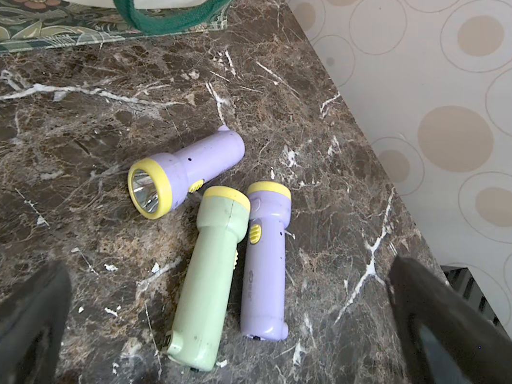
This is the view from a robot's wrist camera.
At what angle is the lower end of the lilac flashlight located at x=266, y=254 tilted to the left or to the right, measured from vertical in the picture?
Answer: Left by 5 degrees
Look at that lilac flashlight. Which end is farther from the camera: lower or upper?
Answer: Upper
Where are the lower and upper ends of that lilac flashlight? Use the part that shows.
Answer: x=258, y=339 and x=272, y=181
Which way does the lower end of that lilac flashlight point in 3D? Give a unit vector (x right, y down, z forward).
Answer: x=-0.13, y=0.92, z=-0.37
